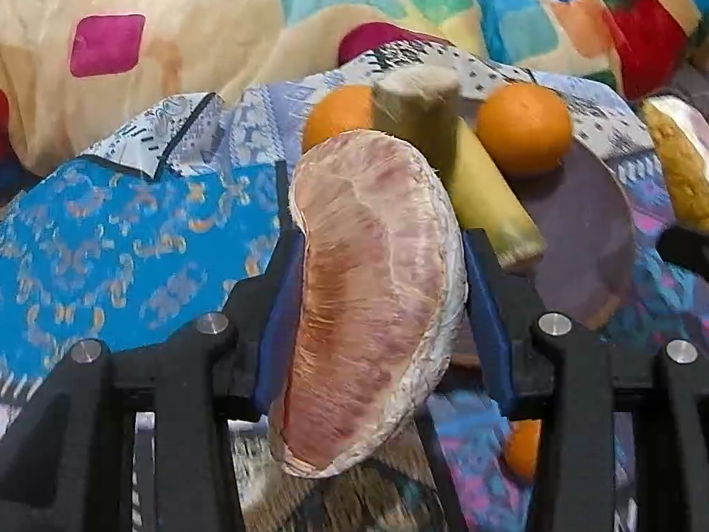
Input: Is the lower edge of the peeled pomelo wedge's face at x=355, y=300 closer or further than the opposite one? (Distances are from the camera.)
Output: closer
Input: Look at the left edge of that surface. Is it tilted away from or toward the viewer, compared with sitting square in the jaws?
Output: away from the viewer
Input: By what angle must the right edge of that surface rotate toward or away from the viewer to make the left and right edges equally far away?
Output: turn it away from the viewer by 27 degrees
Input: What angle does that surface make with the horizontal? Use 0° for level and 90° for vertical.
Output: 30 degrees
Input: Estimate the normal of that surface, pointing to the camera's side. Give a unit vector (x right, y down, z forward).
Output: x=-0.44, y=-0.27, z=-0.86
